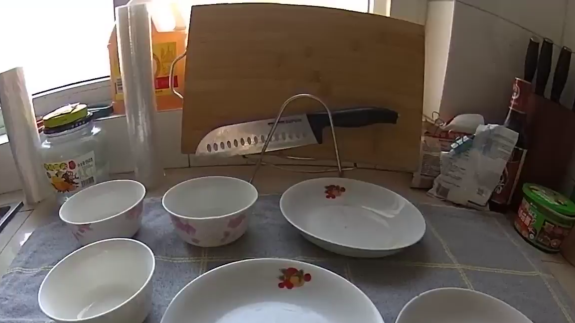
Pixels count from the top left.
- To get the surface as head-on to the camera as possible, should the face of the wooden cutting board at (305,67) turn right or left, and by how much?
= Turn it left by 3°
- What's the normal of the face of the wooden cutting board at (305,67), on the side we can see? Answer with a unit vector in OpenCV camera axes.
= (0.01, -0.02, -1.00)
